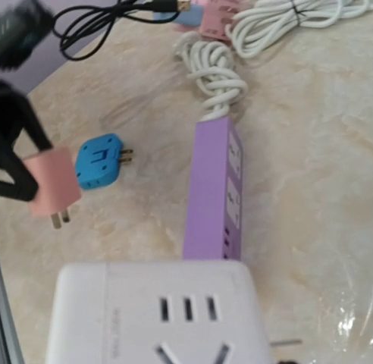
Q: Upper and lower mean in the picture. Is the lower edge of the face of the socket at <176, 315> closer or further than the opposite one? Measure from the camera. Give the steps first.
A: Normal (right, down, forward): x=0.14, y=-0.82, z=-0.56
Result: Closer
